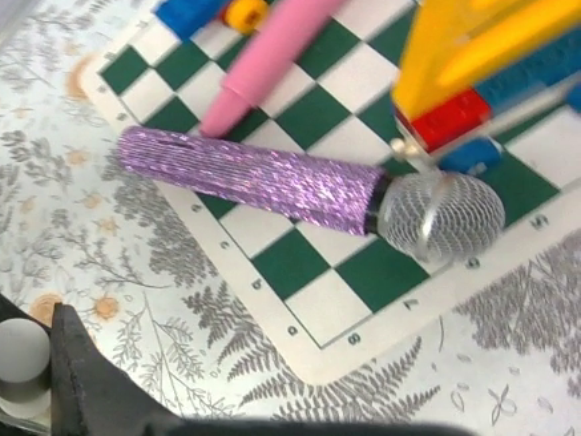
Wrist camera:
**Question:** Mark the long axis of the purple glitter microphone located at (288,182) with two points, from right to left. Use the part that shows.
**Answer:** (500,232) and (119,143)

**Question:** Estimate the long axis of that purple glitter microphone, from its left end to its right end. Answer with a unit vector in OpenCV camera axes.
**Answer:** x=0.90, y=0.28, z=-0.34

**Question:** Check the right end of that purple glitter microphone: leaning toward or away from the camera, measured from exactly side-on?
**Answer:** Toward

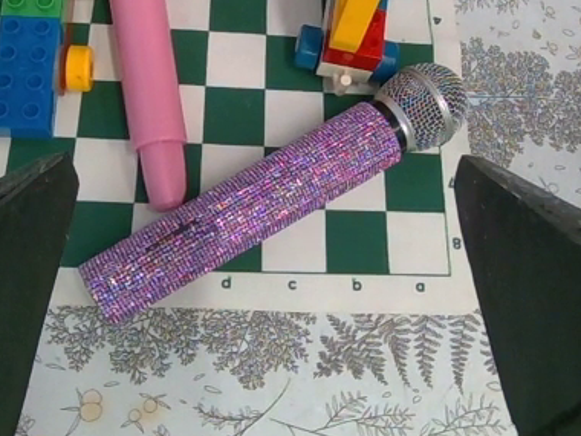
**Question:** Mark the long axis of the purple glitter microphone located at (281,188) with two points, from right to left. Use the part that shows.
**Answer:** (461,80) and (93,299)

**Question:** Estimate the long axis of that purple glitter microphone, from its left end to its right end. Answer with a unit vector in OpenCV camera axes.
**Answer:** x=0.84, y=-0.51, z=0.18

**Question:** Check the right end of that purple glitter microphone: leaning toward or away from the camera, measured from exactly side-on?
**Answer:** Away

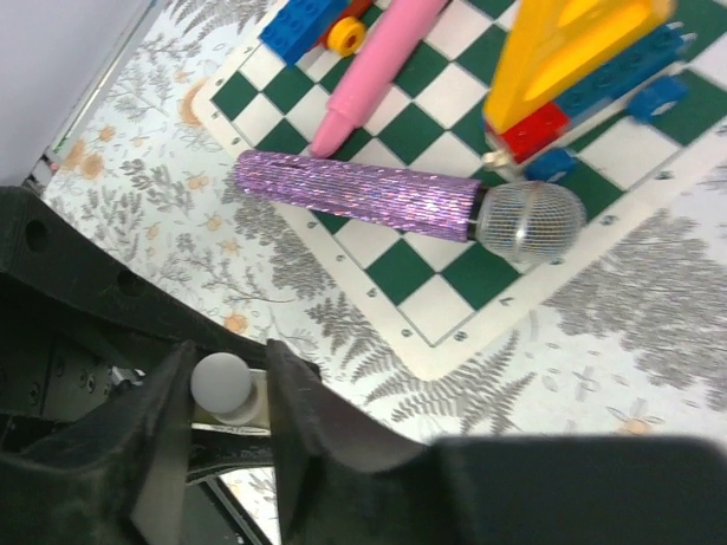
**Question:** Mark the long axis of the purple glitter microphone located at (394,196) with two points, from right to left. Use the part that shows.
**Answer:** (581,233) and (234,166)

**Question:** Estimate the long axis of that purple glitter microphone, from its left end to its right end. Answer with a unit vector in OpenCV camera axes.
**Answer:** x=0.90, y=0.27, z=-0.35

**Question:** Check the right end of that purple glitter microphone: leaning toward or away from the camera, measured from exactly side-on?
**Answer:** Toward

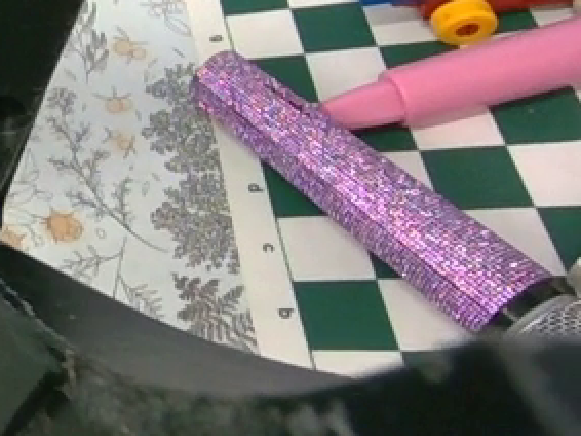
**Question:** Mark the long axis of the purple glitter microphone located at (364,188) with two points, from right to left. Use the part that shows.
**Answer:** (564,345) and (206,62)

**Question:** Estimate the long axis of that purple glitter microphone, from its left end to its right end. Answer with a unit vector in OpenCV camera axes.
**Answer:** x=0.64, y=0.66, z=-0.38

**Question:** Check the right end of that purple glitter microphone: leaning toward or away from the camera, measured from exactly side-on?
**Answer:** Toward

